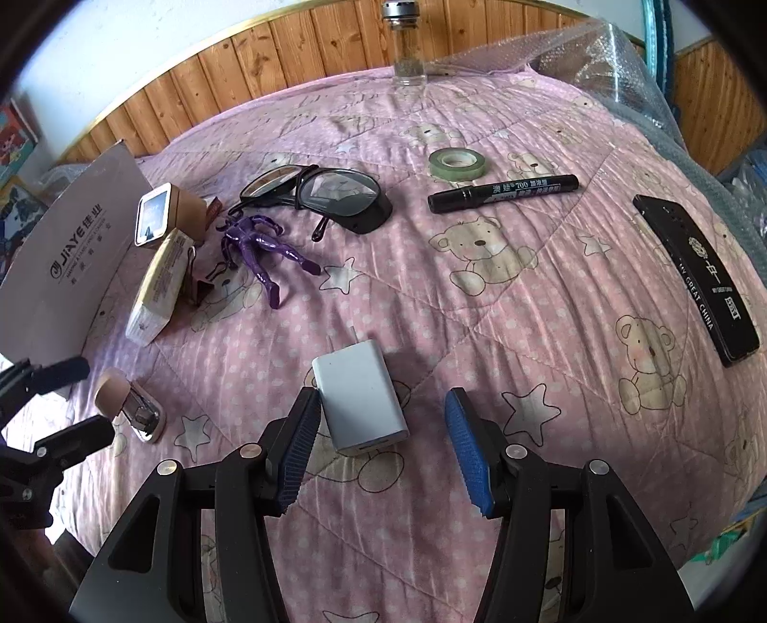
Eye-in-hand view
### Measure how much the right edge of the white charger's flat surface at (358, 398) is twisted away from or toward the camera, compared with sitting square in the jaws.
9 deg toward

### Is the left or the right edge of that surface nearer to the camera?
Right

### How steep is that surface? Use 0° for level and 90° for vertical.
1 deg

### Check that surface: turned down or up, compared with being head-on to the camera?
Up

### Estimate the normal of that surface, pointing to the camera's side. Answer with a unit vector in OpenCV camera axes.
[-0.14, -0.54, -0.83]

